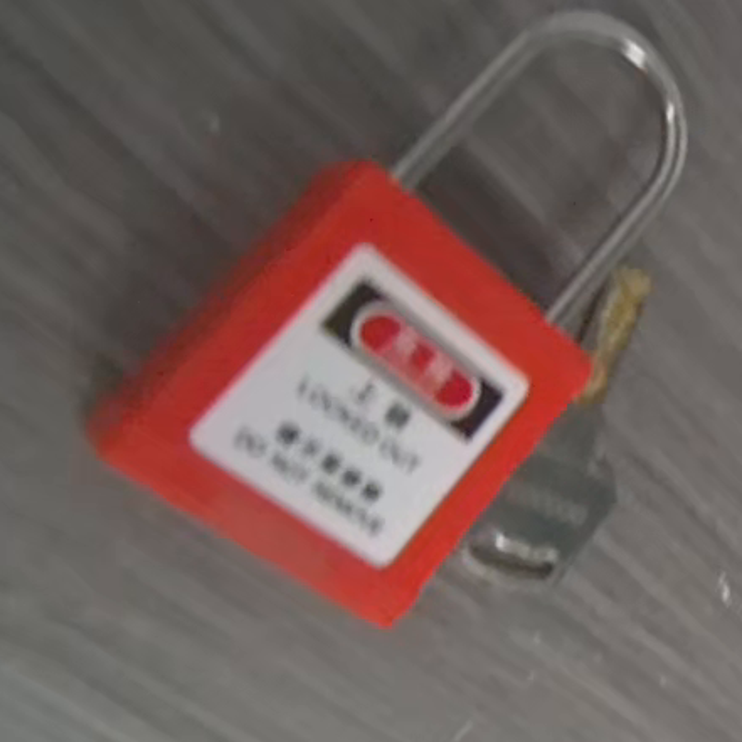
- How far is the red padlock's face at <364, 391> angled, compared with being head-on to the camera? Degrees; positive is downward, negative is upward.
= 8
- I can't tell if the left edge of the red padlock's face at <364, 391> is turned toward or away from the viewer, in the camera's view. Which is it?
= Toward the viewer
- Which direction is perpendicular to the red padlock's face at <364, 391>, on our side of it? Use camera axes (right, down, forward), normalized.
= [0.24, 0.12, -0.96]
